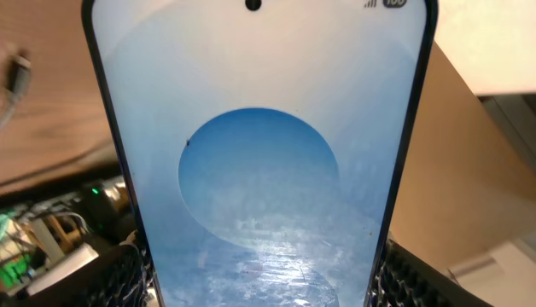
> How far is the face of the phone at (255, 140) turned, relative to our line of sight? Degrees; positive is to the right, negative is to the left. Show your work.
Normal (right, down, forward): (-0.04, 0.39, -0.92)
Result: -5
